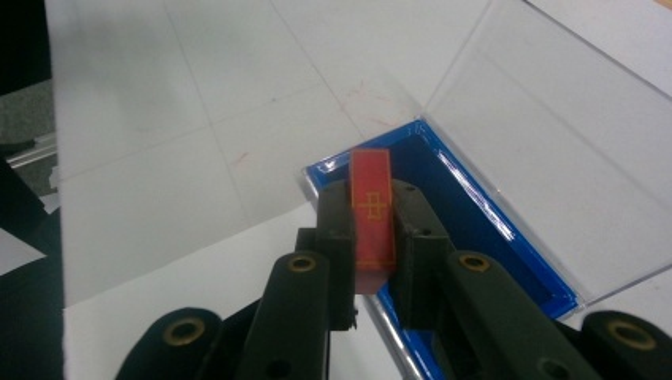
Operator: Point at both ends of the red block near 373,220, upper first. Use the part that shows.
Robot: 370,148 and 376,293
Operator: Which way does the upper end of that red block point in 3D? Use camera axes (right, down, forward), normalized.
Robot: [0.01, -0.90, 0.43]
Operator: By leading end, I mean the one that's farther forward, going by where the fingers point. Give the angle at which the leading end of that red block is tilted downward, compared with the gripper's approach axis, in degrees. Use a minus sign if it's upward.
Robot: -47
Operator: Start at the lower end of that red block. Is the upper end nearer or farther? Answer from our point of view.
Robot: farther
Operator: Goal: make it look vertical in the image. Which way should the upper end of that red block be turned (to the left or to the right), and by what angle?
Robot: turn it to the right by 2°
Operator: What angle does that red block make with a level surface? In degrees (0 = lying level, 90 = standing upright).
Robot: 5°
